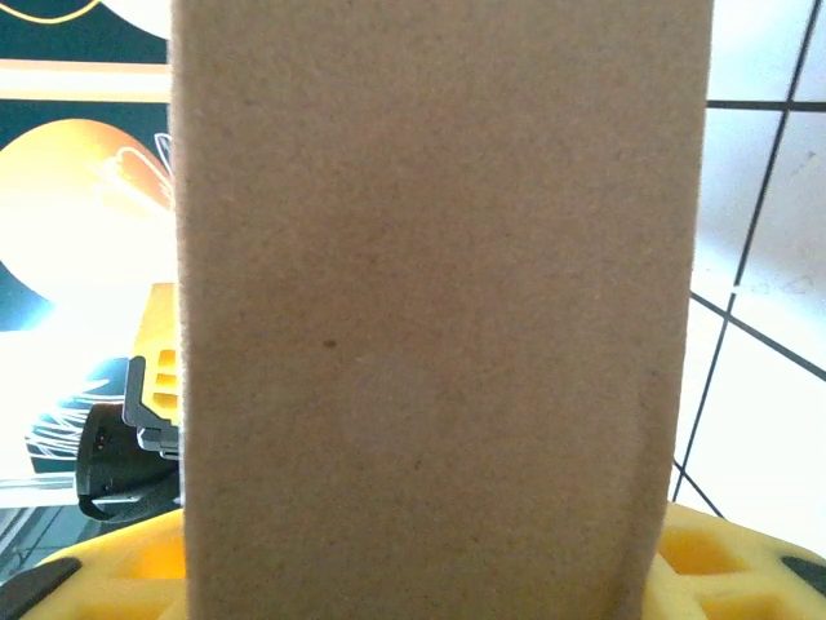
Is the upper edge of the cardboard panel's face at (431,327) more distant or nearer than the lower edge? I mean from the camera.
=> Nearer.
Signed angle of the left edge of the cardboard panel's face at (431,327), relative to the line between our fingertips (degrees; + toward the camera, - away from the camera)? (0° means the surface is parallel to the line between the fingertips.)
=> 5
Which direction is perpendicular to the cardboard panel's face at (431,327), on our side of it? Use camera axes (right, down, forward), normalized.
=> x=0.08, y=0.16, z=-0.98
